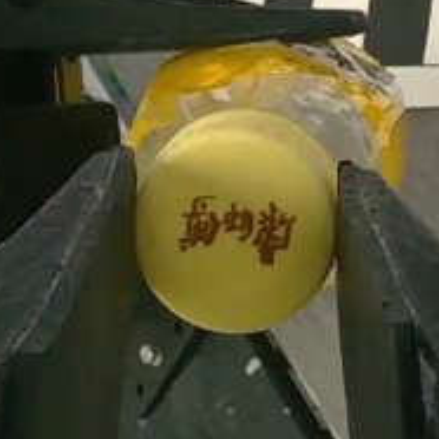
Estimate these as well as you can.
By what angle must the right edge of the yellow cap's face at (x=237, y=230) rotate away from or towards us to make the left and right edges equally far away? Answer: Turn it away from us by 2°
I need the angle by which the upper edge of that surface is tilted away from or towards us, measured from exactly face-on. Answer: Towards by 15°
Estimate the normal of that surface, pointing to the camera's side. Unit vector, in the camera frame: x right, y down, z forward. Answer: [-0.05, 0.25, -0.97]
